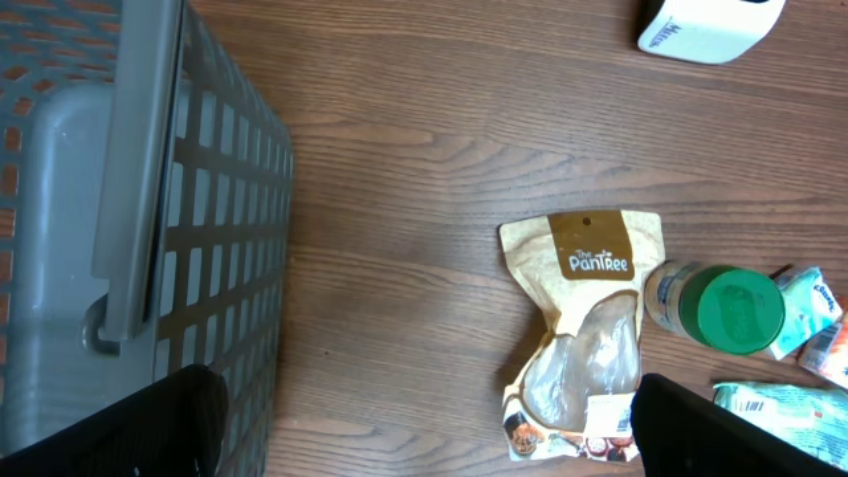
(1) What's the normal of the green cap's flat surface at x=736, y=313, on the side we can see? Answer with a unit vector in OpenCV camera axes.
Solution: [-0.03, 0.02, -1.00]
